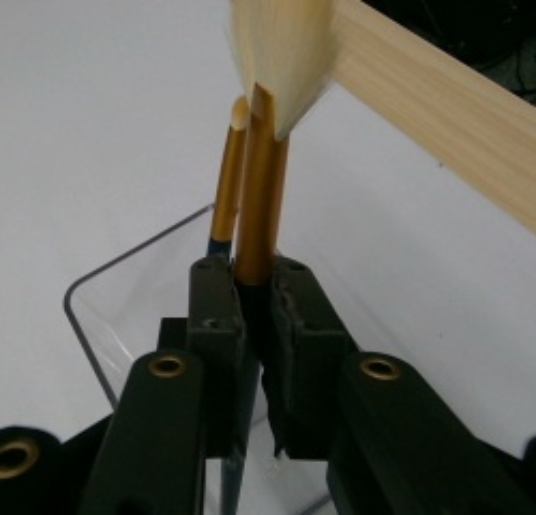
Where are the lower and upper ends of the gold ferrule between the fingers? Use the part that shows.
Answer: (254, 285) and (270, 87)
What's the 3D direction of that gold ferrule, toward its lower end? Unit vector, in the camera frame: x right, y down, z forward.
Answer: x=-0.08, y=0.94, z=0.34
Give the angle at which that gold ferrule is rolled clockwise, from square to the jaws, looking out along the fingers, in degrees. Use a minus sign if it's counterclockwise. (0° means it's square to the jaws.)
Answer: 1
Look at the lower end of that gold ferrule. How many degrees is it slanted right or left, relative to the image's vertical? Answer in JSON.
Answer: {"direction": "left", "degrees": 4}
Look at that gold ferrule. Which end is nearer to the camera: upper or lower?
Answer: Upper.
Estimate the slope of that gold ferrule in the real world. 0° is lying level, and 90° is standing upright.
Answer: 50°.
